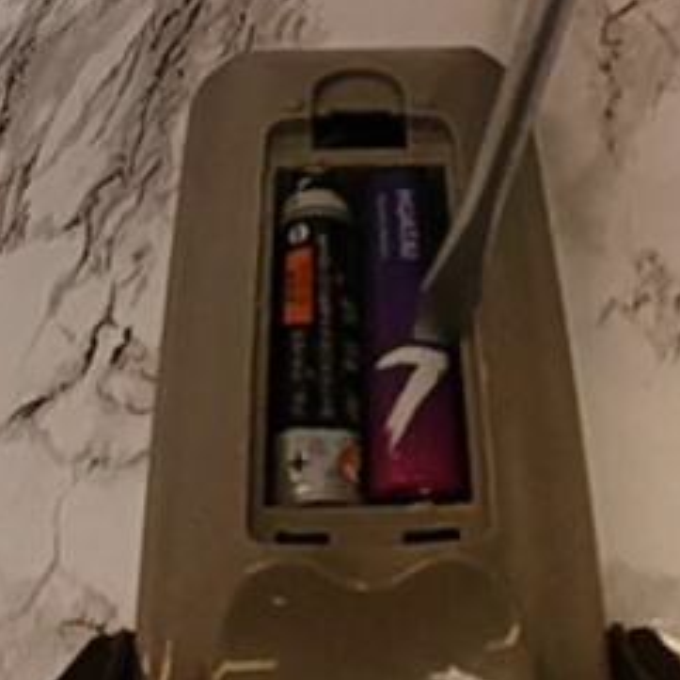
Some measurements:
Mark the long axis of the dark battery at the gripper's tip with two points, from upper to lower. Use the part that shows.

<316, 179> and <316, 504>

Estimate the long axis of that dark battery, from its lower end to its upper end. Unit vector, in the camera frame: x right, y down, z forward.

[-0.01, -0.87, 0.50]

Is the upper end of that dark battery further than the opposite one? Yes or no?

yes

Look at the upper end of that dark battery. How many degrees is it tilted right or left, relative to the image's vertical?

0°

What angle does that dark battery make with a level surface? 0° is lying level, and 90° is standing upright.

3°

